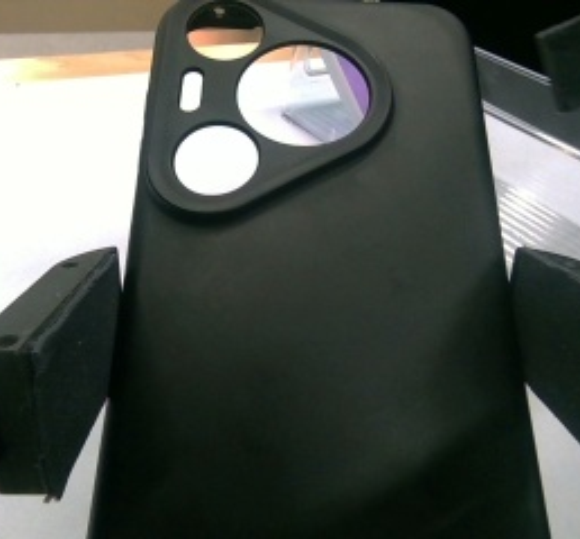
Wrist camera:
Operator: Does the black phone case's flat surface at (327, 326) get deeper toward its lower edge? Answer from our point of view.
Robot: No
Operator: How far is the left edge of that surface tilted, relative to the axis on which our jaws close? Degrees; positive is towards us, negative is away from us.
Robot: -3
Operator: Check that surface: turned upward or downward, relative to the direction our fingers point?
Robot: Upward
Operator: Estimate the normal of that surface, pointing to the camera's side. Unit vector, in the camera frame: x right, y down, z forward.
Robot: (0.01, -0.31, -0.95)
